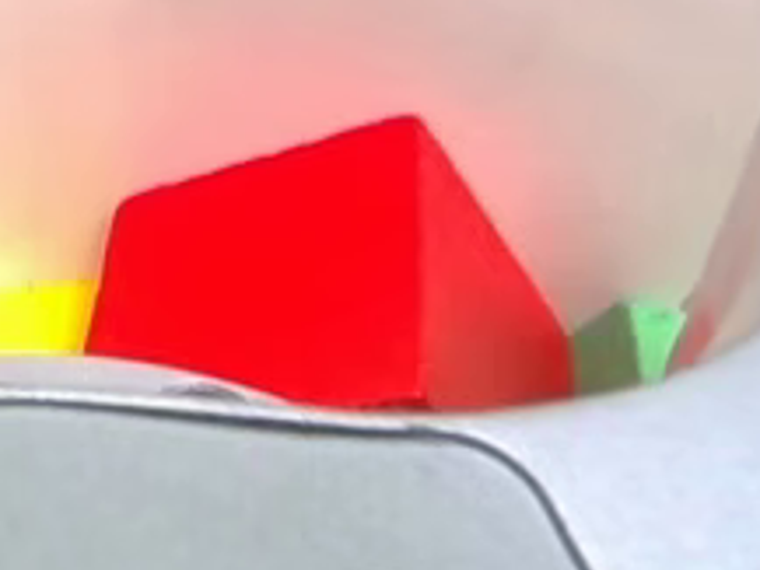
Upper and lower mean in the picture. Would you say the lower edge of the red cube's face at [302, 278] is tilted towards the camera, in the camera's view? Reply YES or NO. YES
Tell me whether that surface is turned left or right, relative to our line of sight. left
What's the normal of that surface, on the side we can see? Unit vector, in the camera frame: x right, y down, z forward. x=-0.41, y=-0.60, z=-0.69
